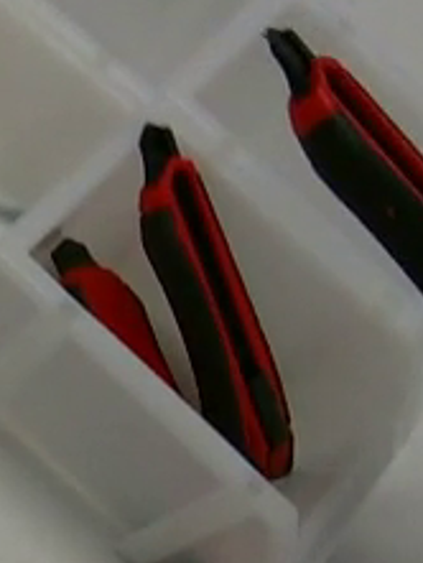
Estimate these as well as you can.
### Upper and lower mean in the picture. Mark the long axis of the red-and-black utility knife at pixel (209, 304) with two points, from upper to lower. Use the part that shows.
(143, 128) and (274, 479)

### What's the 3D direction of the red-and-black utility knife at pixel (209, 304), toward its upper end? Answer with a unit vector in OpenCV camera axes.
(-0.36, -0.93, -0.06)

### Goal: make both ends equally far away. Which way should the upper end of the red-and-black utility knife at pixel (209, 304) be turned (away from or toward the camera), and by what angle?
Turn it 4 degrees away from the camera.

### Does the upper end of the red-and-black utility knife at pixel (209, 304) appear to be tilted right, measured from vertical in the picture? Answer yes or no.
No.

